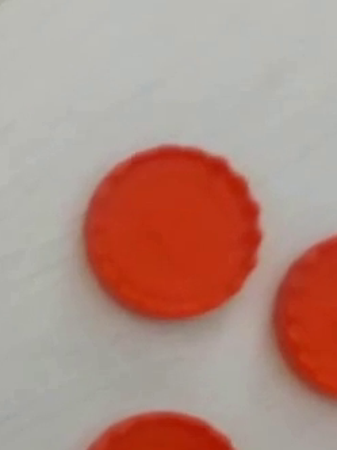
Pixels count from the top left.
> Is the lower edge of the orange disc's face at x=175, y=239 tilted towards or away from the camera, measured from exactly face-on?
Towards the camera.
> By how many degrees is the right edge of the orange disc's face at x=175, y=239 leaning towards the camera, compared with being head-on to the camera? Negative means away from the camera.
-18
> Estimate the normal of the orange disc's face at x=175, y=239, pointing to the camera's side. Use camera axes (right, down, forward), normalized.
x=0.29, y=-0.17, z=-0.94
